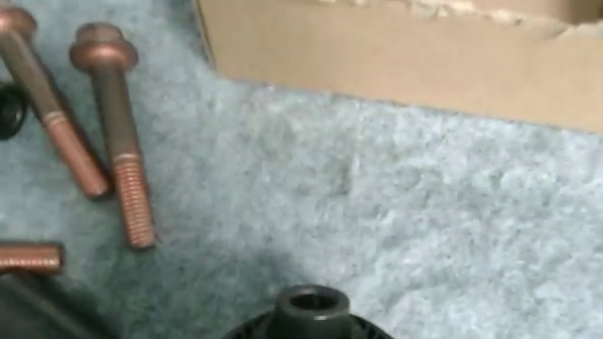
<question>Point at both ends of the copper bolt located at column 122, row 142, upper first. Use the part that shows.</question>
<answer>column 97, row 23 and column 144, row 247</answer>
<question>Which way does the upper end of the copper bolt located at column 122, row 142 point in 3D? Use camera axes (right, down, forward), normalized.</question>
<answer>x=-0.25, y=-0.92, z=0.32</answer>
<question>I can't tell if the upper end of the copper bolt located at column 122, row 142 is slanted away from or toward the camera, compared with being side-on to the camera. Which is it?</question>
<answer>away</answer>
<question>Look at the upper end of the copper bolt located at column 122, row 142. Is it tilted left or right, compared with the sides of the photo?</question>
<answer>left</answer>
